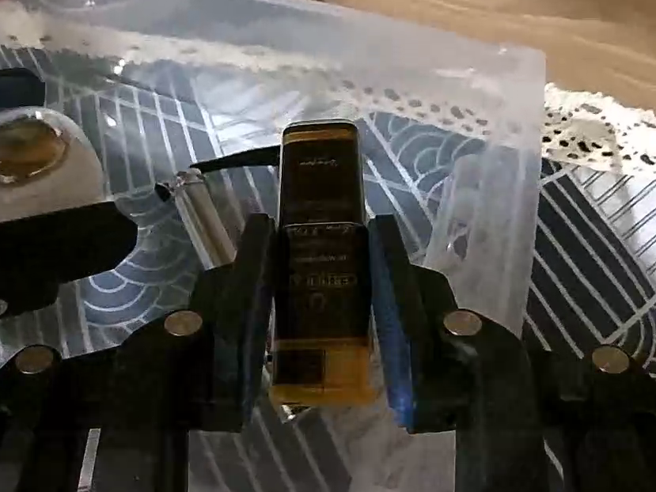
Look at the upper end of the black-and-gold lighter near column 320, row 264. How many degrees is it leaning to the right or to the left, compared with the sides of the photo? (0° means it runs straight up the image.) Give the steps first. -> Ends: upper column 320, row 122; lower column 319, row 405
Result: 0°
